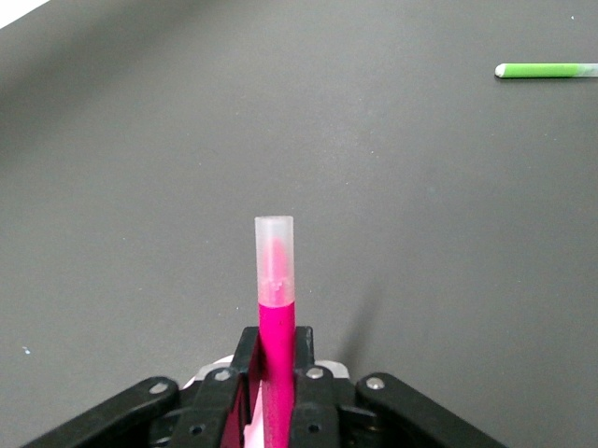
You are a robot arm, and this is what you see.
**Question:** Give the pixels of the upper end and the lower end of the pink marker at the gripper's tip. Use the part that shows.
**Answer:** (274, 216) and (279, 447)

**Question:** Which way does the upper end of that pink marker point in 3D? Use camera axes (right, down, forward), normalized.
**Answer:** (-0.02, -1.00, -0.03)

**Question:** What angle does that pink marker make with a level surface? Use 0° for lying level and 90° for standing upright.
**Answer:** 33°

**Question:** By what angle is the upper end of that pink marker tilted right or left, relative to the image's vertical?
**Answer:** Left by 1°

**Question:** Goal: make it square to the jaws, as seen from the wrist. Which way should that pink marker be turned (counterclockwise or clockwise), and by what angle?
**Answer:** 0°

